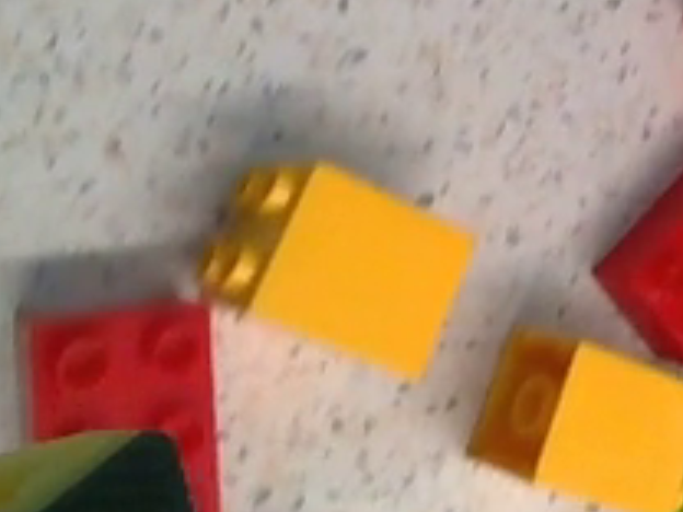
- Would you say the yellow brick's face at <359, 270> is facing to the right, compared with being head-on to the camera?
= Yes.
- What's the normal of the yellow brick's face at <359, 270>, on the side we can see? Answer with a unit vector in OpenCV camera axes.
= [0.34, 0.07, -0.94]
